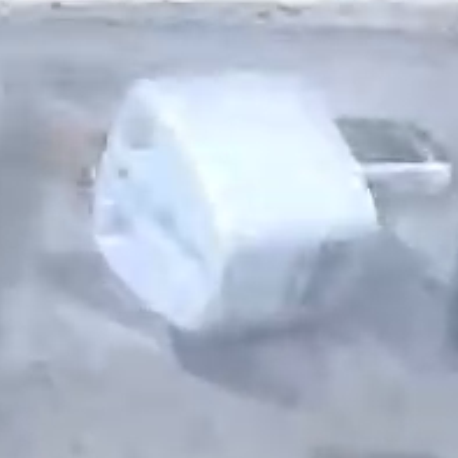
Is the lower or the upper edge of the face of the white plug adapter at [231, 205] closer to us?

The upper edge

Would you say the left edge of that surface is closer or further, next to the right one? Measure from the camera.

Closer

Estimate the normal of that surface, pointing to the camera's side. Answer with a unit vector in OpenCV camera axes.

(0.43, 0.52, -0.74)

